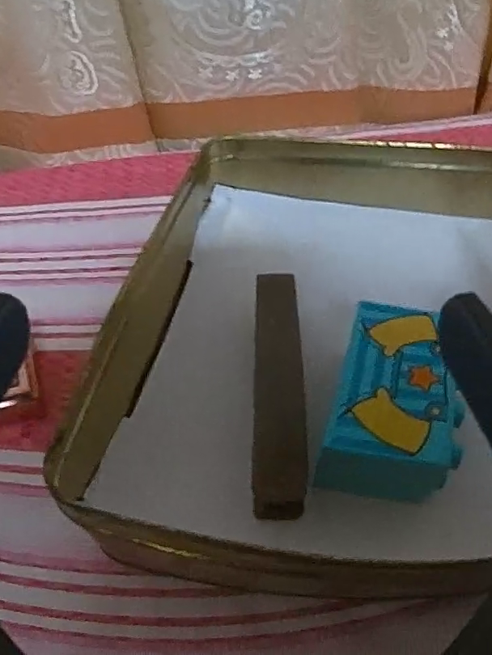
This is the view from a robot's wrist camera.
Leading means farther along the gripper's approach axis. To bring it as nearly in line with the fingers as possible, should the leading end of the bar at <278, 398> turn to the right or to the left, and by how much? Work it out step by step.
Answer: Ends: upper <273, 274>; lower <281, 520>
Axis, lower to upper (right, down, forward): x=0.01, y=-0.74, z=0.67
Fingers: x=-0.04, y=-0.58, z=0.82
Result: Turn it left by 3°
